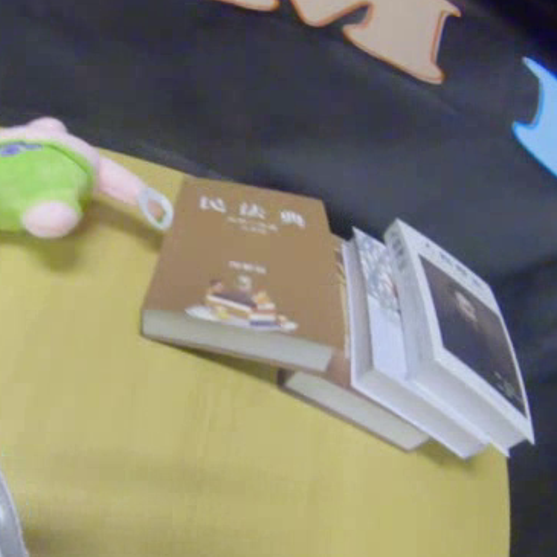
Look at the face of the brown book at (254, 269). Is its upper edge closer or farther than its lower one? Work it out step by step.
Normal (right, down, forward): x=0.20, y=-0.77, z=-0.61
Result: Farther

